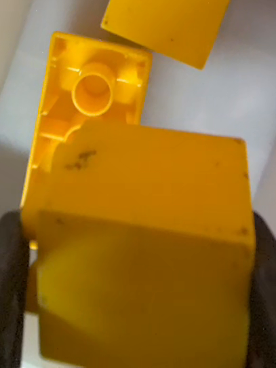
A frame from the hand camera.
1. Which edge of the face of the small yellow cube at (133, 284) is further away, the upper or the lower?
Lower
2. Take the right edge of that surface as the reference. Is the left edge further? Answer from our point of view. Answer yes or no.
Yes
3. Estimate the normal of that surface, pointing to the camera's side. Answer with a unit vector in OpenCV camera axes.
x=-0.14, y=0.57, z=-0.81
